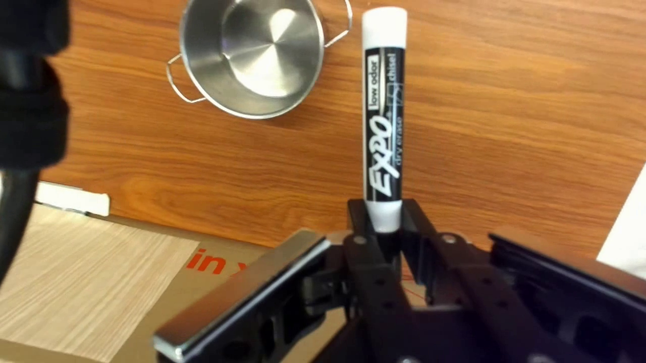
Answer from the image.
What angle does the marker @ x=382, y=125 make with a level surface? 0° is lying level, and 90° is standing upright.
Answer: 10 degrees
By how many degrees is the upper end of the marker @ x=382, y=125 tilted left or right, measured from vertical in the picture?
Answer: right by 2 degrees
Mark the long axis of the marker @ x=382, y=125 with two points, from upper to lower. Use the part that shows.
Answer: x=386, y=7 and x=379, y=232
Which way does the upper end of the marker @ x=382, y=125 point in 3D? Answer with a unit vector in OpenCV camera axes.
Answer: (0.00, -0.98, -0.21)
